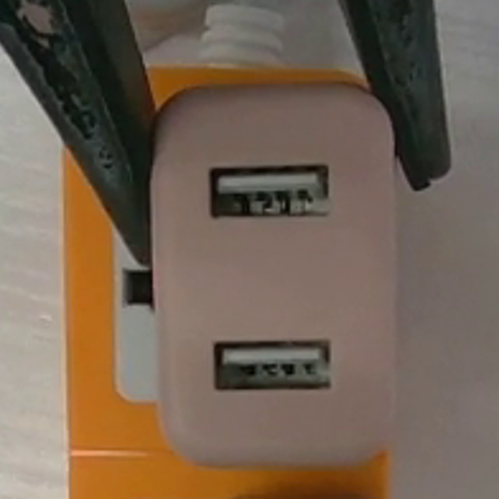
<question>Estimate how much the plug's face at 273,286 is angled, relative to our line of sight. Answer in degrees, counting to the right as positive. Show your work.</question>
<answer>Normal (right, down, forward): [-0.06, -0.06, -1.00]
Result: -2</answer>
